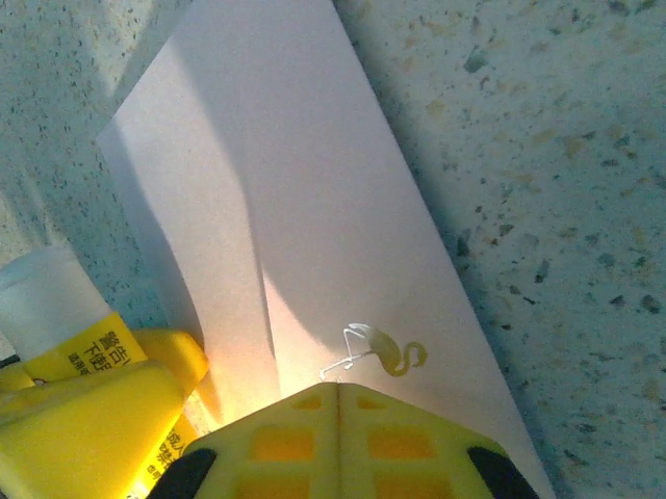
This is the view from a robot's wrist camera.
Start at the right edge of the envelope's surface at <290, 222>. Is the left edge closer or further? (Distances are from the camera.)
further
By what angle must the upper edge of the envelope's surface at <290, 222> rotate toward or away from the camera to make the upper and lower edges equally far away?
turn it away from the camera by 9 degrees
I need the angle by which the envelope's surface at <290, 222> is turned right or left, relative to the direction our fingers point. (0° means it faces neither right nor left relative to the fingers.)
left by 34 degrees
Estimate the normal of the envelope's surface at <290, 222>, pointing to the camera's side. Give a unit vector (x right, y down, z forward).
(-0.55, 0.17, -0.82)
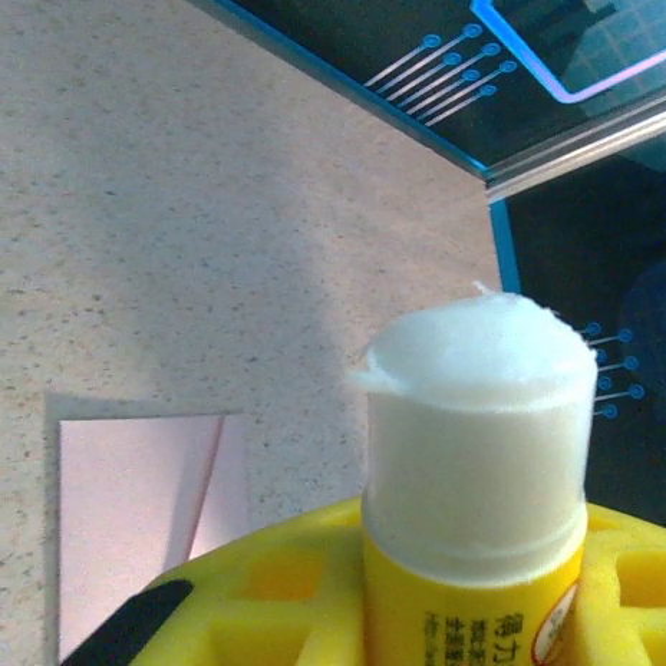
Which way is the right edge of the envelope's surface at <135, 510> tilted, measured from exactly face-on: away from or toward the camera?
away from the camera
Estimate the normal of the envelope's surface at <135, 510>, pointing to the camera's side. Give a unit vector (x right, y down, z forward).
(0.68, -0.23, -0.70)
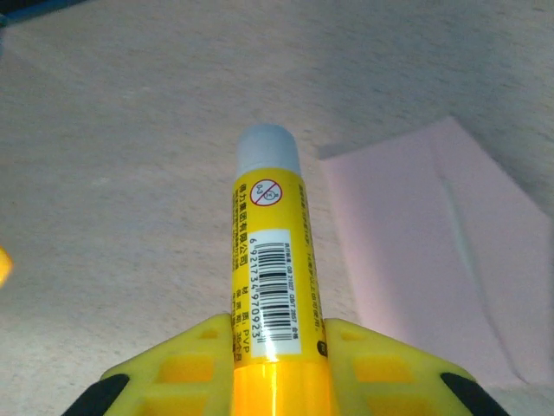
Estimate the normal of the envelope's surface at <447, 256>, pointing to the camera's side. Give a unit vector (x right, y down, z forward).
(-0.37, -0.18, -0.91)
